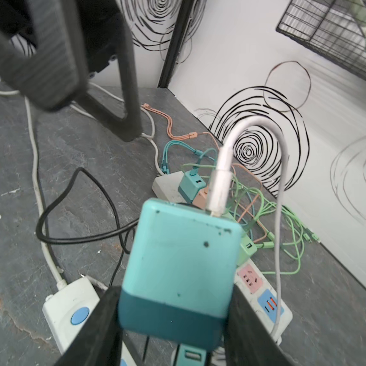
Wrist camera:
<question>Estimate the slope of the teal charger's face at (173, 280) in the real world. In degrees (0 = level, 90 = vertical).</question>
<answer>46 degrees</answer>
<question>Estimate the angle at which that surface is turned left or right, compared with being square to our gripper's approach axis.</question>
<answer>0 degrees</answer>
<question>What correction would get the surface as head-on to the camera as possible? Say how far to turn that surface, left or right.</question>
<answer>Turn it 2 degrees left</answer>
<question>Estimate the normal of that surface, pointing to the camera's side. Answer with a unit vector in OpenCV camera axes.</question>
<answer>x=0.08, y=-0.04, z=-1.00</answer>
